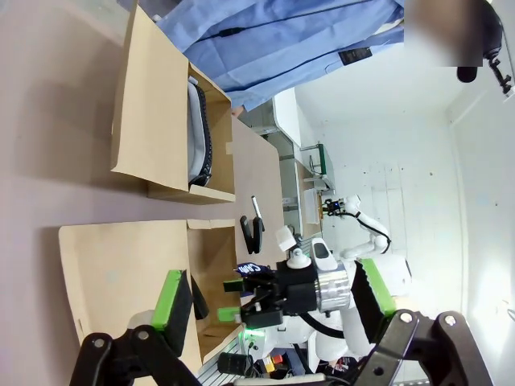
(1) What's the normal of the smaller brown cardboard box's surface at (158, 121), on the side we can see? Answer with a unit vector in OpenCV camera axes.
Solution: (0.98, -0.09, -0.17)
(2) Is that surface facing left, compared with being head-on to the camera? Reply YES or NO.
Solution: NO
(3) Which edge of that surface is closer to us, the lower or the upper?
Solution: lower
